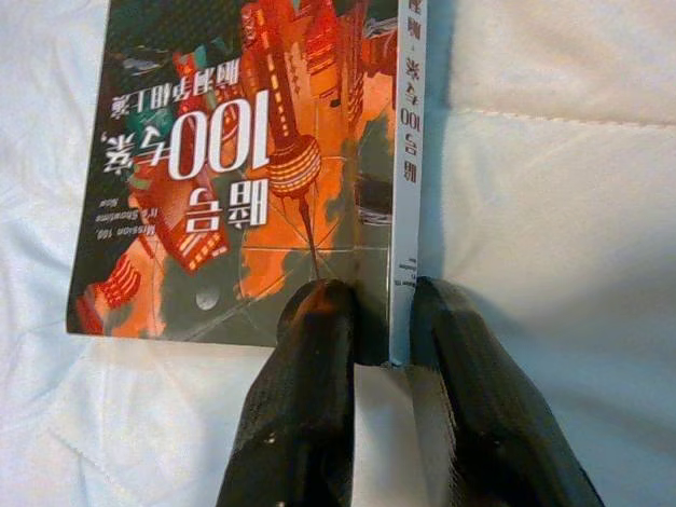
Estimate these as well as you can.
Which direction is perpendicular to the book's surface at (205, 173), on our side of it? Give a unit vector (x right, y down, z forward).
(-0.51, -0.15, -0.85)
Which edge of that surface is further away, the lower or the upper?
Upper
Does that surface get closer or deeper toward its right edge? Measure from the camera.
Closer
